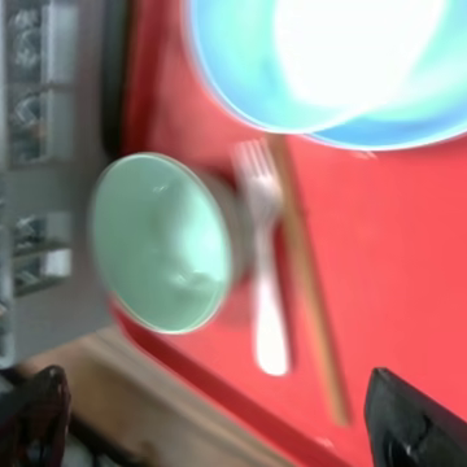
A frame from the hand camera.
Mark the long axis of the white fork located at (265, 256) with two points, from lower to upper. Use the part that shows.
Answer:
(272, 375) and (257, 140)
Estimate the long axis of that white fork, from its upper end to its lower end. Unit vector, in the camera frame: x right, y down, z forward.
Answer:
(0.08, 0.98, 0.20)
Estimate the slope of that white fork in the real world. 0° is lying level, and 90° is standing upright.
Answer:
2 degrees
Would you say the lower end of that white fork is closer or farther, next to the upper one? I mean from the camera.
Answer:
Farther
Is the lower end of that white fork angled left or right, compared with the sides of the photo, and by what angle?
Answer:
Right by 4 degrees
